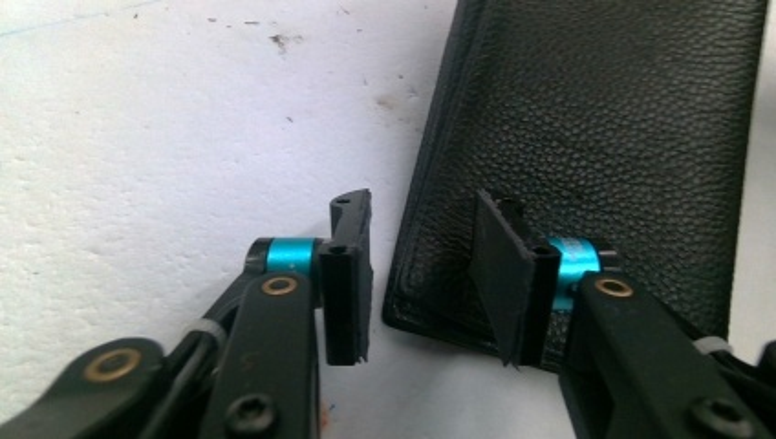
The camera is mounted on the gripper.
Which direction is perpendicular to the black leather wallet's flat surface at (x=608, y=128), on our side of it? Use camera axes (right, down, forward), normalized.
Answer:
[0.01, -0.19, -0.98]
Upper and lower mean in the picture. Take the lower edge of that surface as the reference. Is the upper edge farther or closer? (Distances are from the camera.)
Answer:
farther
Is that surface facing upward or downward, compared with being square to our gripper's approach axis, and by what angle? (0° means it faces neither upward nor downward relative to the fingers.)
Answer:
29 degrees up
